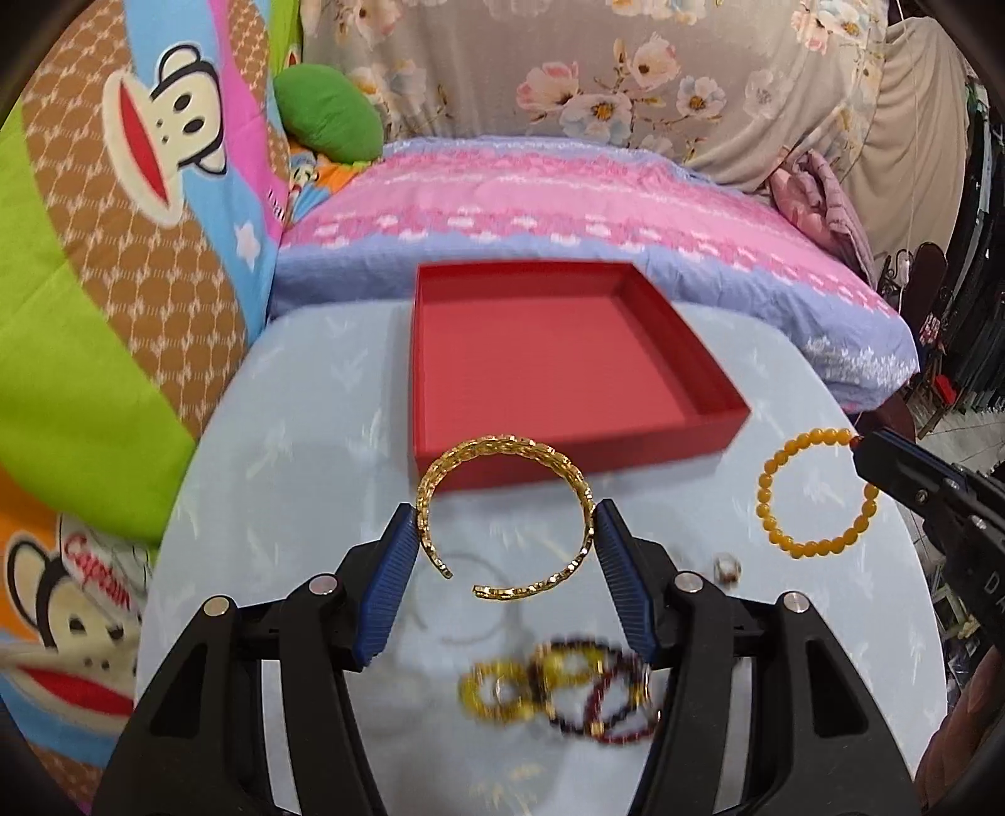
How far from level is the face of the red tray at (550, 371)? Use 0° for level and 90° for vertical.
1°
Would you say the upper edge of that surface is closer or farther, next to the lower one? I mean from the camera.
farther
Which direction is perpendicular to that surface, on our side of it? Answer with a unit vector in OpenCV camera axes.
[0.04, -0.67, -0.74]
